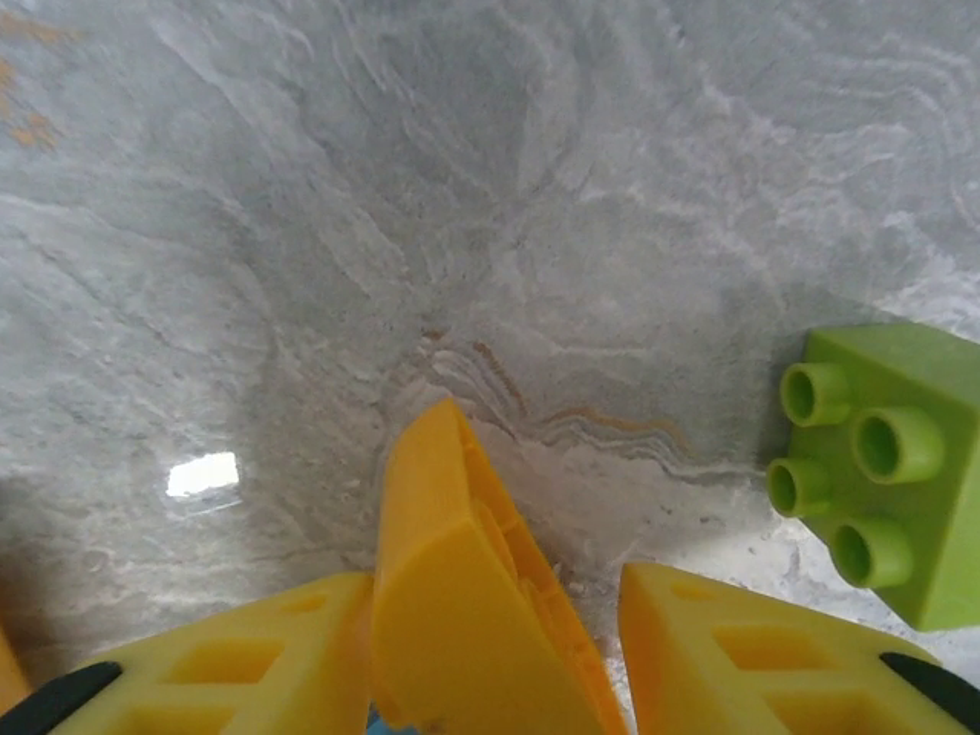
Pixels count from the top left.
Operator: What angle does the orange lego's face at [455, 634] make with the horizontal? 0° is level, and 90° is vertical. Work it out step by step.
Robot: Normal (right, down, forward): (0.10, 0.34, -0.94)
Up: (0.13, 0.35, -0.93)
Result: 1 degree
